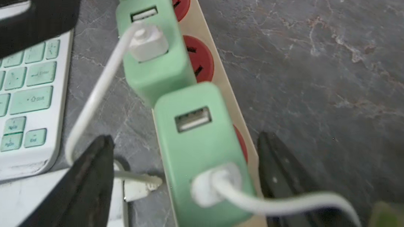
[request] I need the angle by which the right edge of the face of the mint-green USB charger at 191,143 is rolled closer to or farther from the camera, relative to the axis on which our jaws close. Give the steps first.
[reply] Normal (right, down, forward): (-0.02, -0.19, -0.98)
Line between the fingertips: (1.00, 0.00, 0.06)
Result: 5° closer
